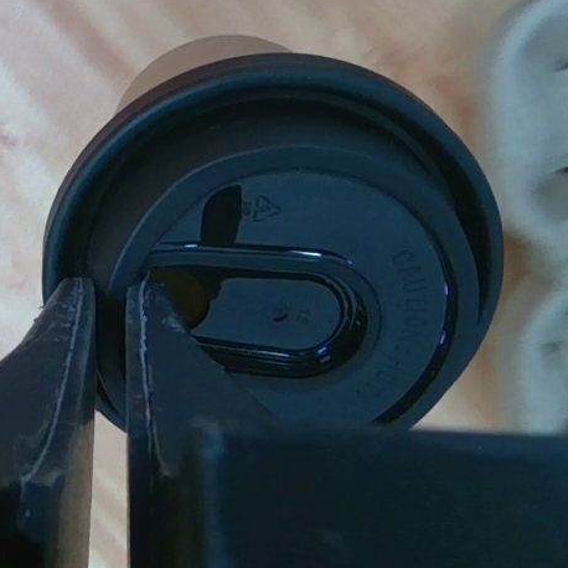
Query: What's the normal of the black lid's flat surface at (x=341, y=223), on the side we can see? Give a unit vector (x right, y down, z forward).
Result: x=0.10, y=0.41, z=-0.91
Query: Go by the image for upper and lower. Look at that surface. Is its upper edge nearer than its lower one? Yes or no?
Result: Yes.
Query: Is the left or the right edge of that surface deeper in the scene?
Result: Right.
